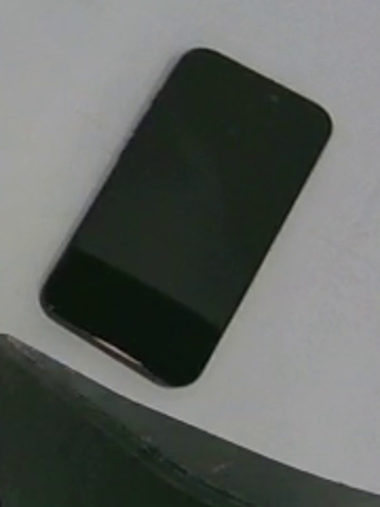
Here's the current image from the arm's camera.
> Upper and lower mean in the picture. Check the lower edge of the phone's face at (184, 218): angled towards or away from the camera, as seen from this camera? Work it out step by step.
Normal (right, down, forward): [0.40, -0.28, -0.87]
Result: Towards the camera.
